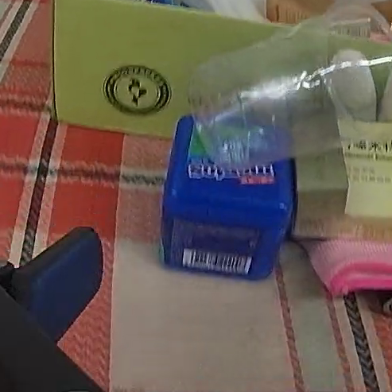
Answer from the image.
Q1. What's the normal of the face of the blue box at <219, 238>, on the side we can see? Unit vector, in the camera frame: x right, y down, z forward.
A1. x=-0.08, y=0.74, z=-0.67

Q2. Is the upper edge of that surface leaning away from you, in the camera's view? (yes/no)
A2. no

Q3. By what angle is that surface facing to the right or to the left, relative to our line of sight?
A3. 5 degrees left

